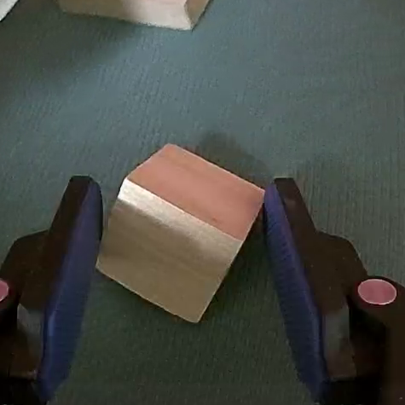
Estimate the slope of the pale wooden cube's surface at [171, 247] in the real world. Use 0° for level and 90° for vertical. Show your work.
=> Normal (right, down, forward): (-0.36, 0.43, -0.83)
Up: (-0.19, -0.43, -0.88)
Result: 51°
